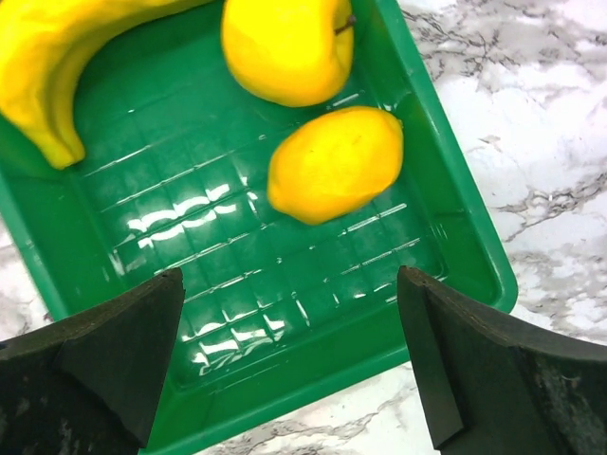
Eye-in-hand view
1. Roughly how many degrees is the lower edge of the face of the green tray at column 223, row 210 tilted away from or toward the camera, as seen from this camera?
0 degrees
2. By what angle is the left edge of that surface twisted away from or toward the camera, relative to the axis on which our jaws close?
0 degrees
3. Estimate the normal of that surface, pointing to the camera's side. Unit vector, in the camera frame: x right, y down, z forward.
[-0.01, 0.05, -1.00]
